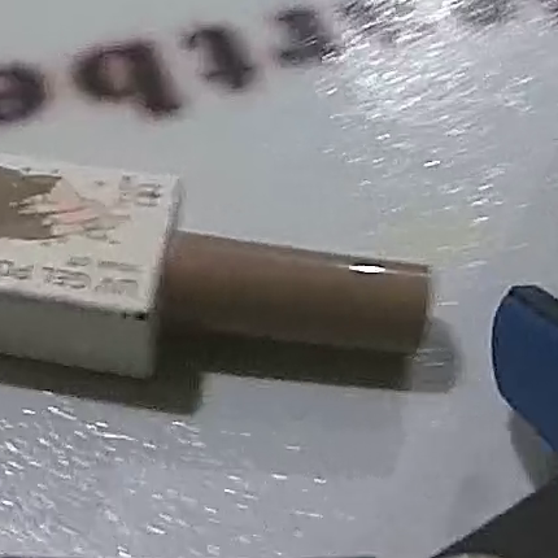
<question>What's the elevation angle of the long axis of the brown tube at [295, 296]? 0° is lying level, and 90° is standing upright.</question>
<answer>2 degrees</answer>
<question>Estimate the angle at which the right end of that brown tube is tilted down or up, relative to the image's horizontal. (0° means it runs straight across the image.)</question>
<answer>9 degrees down</answer>
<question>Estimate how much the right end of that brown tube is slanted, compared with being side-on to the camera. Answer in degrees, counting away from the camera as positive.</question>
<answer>1</answer>
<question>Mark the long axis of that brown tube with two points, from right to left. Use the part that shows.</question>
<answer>[428, 317] and [163, 274]</answer>
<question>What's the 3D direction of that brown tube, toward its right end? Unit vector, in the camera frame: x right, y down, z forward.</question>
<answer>(0.99, 0.17, -0.01)</answer>
